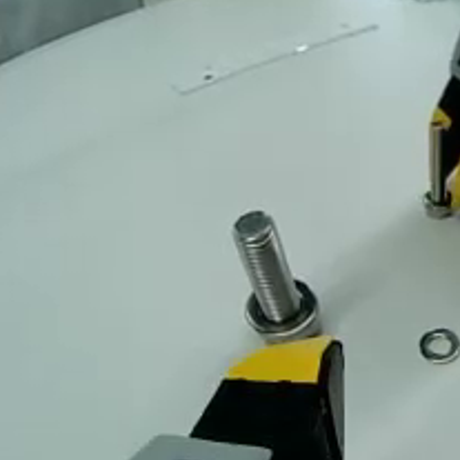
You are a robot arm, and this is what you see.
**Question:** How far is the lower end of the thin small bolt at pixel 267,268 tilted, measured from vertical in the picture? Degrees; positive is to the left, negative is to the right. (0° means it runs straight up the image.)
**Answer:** -20

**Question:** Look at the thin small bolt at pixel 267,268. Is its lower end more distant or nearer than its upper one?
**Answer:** more distant

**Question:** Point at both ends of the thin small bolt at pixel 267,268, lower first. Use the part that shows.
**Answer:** 289,322 and 248,213

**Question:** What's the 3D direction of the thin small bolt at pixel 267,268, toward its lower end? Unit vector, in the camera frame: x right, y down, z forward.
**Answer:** (0.29, 0.79, 0.55)

